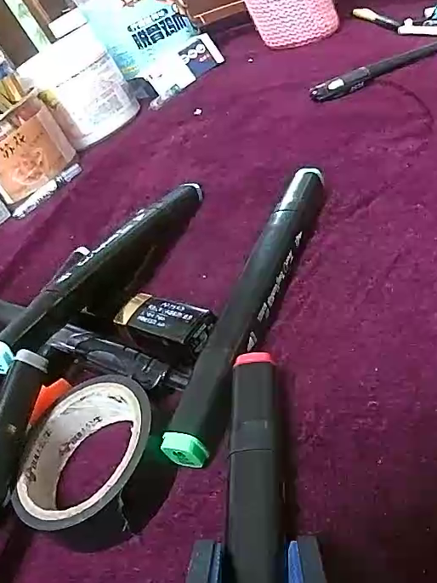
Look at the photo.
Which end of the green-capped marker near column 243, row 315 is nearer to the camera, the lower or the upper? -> the lower end
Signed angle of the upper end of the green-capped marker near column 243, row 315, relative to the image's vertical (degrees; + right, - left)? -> 25
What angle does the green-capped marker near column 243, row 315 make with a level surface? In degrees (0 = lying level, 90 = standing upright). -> 1°
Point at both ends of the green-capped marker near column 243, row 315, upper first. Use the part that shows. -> column 314, row 168 and column 176, row 464
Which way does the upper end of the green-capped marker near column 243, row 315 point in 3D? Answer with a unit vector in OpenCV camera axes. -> (0.36, -0.68, 0.64)
